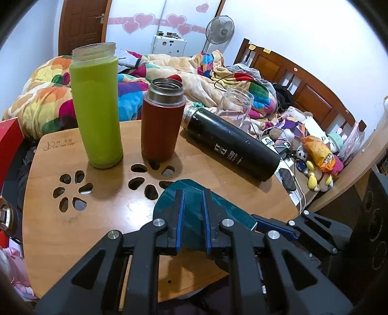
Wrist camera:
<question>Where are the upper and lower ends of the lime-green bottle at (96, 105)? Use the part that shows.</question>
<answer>(97, 43) and (107, 168)</answer>
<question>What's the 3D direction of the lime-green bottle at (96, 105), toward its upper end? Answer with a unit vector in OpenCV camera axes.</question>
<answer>x=0.26, y=-0.69, z=-0.68</answer>
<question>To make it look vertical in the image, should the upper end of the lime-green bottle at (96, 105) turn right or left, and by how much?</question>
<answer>turn it 5° right</answer>
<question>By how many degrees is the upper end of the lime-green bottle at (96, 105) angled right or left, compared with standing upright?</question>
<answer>1° right</answer>
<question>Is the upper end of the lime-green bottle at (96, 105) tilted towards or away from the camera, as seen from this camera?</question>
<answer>towards the camera</answer>
